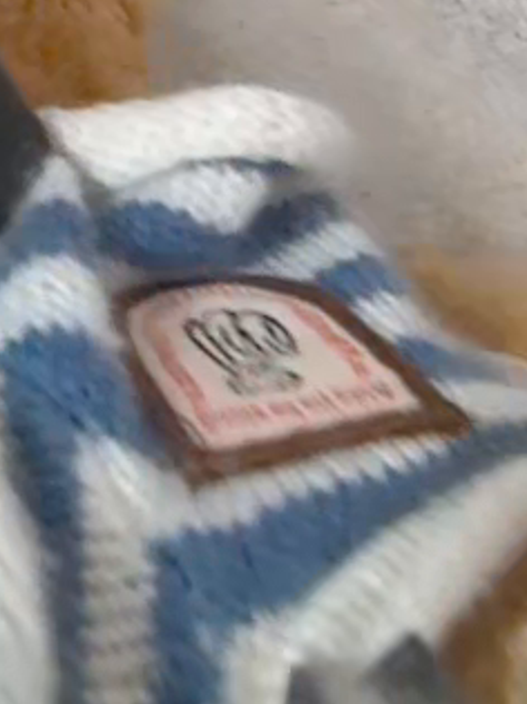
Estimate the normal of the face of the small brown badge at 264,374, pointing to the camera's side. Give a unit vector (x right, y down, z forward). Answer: (0.26, -0.78, -0.57)
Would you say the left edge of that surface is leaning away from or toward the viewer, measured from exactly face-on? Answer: toward the viewer
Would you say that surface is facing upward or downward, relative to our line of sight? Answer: upward
